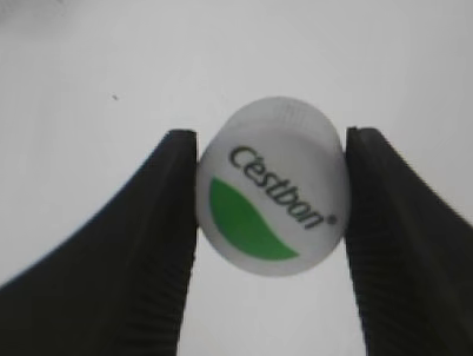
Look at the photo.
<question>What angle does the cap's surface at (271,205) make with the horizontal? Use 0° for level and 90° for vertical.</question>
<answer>7 degrees</answer>
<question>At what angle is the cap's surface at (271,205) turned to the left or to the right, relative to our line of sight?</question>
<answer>4 degrees left</answer>
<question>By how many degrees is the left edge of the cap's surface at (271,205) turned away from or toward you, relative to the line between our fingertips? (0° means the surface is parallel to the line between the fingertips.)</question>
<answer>5 degrees away</answer>
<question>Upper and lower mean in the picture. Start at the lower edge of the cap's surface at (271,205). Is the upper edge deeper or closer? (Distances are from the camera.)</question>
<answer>Closer</answer>
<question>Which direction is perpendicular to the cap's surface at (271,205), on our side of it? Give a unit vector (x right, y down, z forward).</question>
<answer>(-0.13, 0.30, -0.94)</answer>
